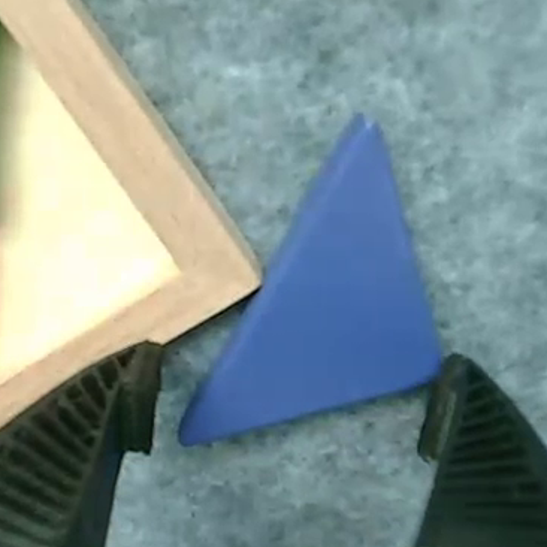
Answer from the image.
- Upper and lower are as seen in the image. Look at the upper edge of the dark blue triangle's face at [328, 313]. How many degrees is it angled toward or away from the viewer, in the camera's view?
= Toward by 27 degrees.
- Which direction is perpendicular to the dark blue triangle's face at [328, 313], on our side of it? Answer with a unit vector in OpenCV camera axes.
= x=0.01, y=0.40, z=-0.92
